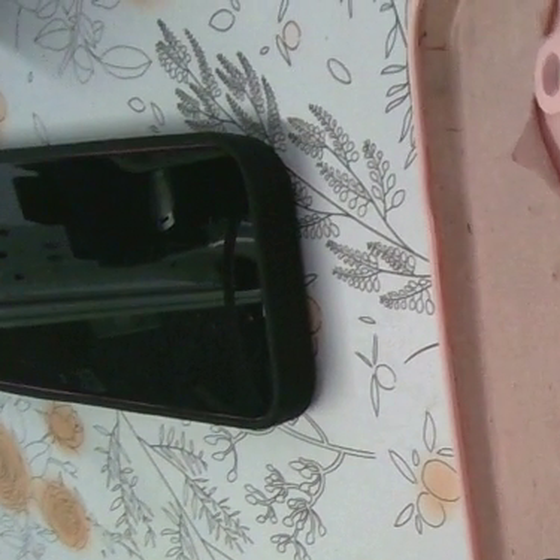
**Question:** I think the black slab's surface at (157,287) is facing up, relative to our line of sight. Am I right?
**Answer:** no

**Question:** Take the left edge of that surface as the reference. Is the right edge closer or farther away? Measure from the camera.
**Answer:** closer

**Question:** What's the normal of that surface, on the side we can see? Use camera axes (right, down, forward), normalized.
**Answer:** [-0.78, 0.09, -0.63]

